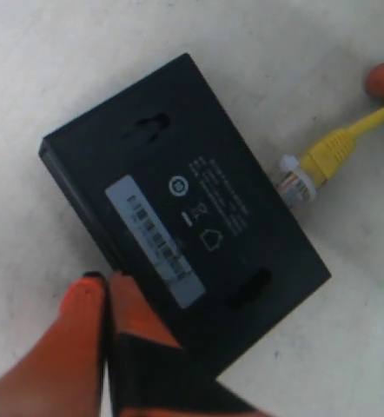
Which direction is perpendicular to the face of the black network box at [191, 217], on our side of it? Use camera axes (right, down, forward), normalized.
x=0.43, y=-0.10, z=-0.90

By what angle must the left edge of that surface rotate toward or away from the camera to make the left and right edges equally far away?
Turn it 25° away from the camera

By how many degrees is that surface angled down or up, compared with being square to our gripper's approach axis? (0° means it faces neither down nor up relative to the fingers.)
29° up

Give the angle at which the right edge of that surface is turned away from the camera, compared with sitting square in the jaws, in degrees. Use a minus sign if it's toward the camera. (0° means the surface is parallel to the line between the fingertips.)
14

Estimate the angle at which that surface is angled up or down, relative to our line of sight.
5° up

